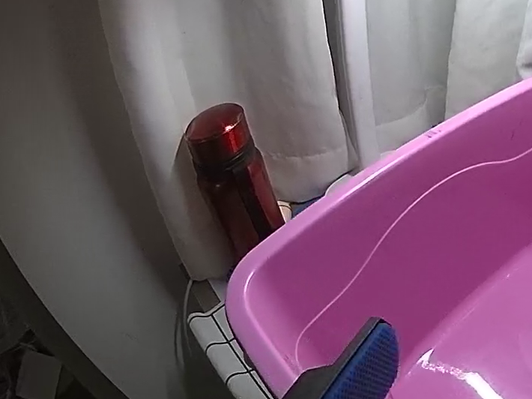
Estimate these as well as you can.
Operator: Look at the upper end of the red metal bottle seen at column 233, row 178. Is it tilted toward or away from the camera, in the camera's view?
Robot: Toward.
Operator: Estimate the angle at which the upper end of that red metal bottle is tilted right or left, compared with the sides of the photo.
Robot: Left by 23°.
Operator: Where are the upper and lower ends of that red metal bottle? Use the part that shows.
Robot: column 207, row 108 and column 264, row 245
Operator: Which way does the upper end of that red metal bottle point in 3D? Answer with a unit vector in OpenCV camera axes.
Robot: [-0.39, -0.82, -0.43]
